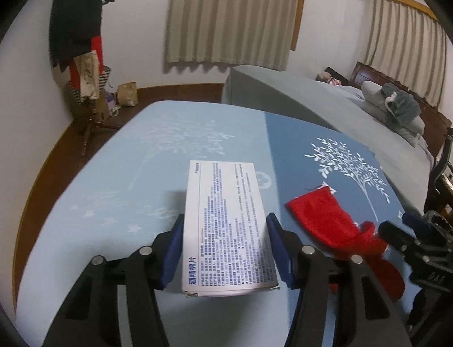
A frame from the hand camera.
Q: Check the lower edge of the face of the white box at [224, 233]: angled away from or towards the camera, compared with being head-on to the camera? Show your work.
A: Normal (right, down, forward): x=0.16, y=-0.70, z=-0.70
Result: Towards
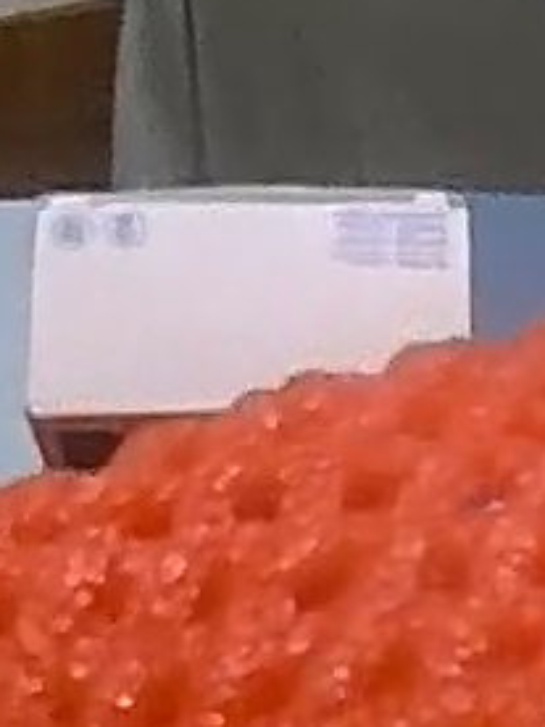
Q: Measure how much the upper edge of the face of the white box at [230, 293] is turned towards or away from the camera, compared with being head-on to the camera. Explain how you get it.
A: Normal (right, down, forward): x=0.04, y=-0.36, z=-0.93
Result: 23° away
